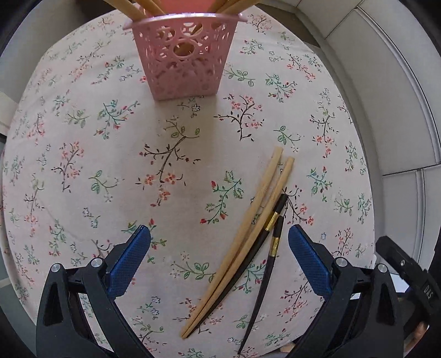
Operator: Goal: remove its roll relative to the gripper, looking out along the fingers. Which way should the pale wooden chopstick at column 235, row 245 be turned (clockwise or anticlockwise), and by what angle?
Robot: turn it anticlockwise by 29 degrees
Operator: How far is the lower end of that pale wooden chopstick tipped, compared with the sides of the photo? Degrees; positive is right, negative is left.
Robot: -28
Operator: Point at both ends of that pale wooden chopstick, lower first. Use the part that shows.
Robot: column 181, row 335 and column 280, row 147
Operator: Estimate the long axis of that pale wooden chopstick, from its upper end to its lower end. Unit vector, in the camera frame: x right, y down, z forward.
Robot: (-0.45, 0.88, -0.18)
